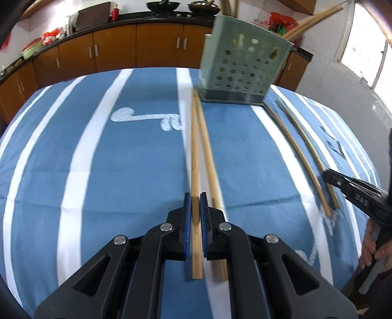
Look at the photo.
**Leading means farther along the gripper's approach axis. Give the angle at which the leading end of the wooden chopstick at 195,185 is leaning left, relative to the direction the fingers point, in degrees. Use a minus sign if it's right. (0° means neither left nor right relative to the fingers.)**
1

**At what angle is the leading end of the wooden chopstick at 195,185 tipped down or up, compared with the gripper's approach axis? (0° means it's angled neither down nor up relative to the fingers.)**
36 degrees up

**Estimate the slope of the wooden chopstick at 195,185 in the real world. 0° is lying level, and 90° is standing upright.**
2 degrees

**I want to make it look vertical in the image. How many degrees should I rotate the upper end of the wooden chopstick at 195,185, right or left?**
Turn it 1 degree right

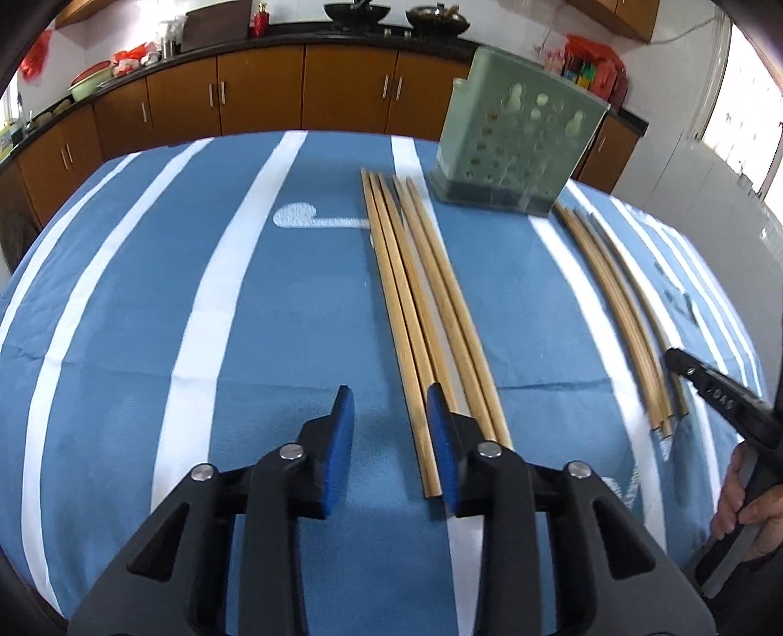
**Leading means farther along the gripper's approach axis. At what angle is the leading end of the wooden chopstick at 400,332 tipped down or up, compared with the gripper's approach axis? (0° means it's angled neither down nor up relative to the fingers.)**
39 degrees up

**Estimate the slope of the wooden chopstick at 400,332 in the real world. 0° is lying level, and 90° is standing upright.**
0 degrees

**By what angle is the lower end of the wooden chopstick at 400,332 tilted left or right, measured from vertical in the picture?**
12 degrees right

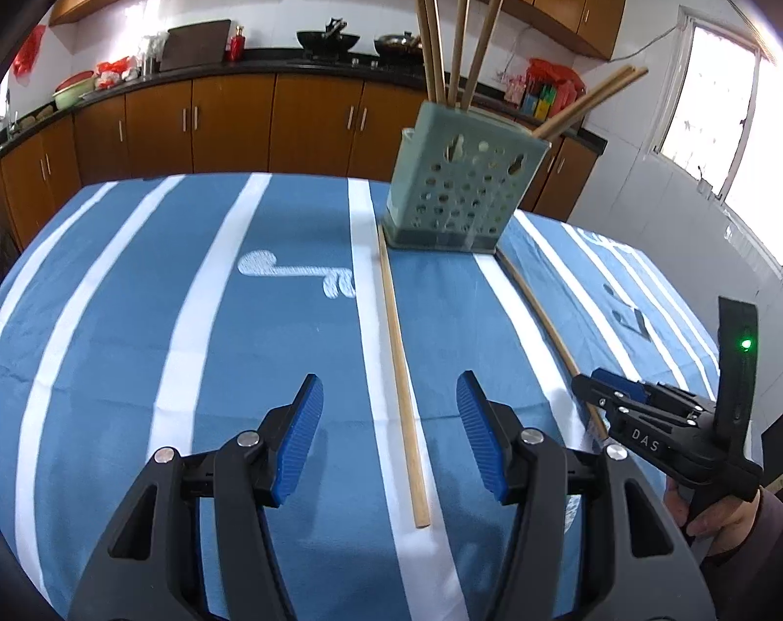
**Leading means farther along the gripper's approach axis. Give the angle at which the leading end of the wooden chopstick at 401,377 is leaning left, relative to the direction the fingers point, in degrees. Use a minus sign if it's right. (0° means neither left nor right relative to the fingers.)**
7

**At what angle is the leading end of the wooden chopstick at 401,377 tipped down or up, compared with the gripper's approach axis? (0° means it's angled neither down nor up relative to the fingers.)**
30 degrees up

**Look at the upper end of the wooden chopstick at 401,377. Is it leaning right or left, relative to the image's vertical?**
Left

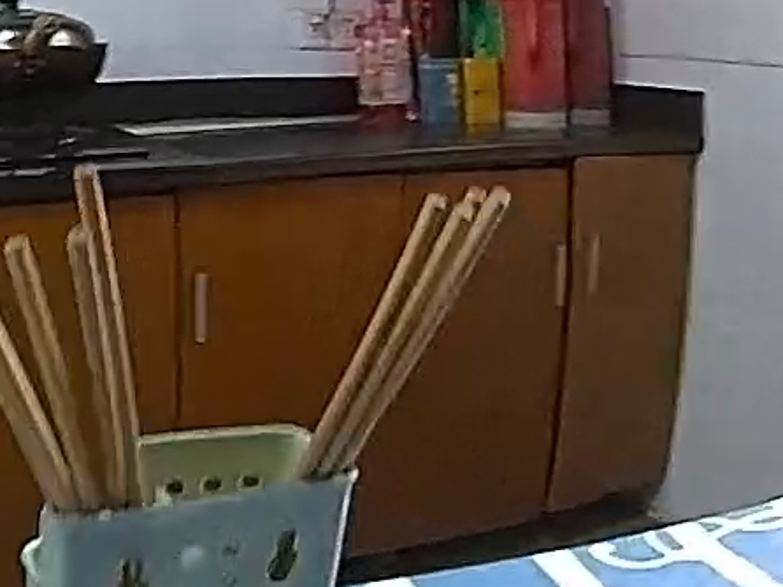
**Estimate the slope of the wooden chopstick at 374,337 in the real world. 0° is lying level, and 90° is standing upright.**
67 degrees

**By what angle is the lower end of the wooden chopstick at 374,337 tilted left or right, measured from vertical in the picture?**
26 degrees left

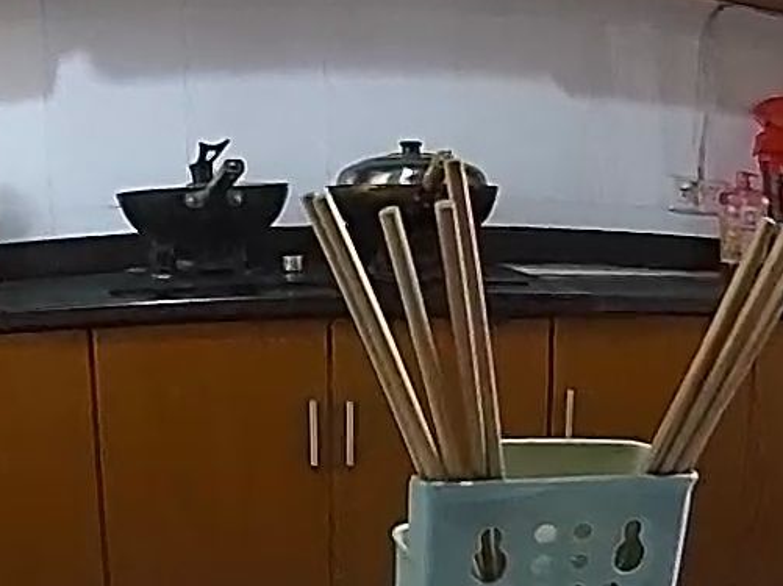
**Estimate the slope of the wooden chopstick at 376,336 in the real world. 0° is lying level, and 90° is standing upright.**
67 degrees

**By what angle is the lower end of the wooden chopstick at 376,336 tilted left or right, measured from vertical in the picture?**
23 degrees right

